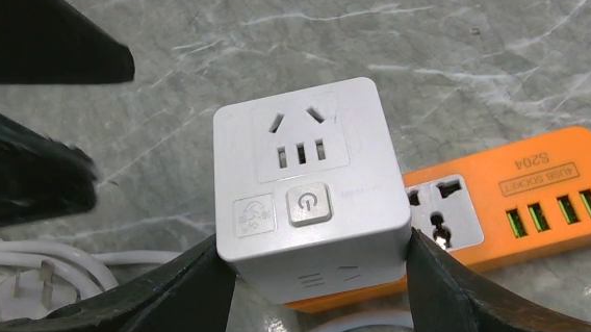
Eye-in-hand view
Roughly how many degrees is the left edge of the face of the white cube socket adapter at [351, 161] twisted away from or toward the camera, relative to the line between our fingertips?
7° away
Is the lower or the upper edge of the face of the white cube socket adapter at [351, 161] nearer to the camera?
lower
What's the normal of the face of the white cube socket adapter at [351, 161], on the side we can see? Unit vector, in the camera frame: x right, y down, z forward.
(-0.21, -0.52, -0.83)
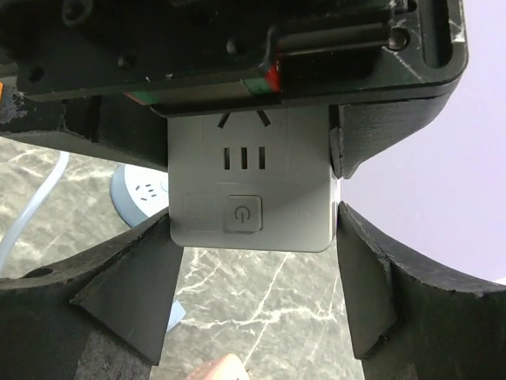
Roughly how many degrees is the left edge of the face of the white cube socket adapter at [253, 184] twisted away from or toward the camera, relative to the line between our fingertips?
13° away
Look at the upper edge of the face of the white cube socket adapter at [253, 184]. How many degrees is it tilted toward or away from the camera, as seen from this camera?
2° toward
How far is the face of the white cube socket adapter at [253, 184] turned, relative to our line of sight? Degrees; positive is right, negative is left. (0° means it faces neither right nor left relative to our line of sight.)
-16
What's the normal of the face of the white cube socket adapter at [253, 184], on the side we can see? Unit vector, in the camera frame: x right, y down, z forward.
(-0.28, 0.06, -0.96)
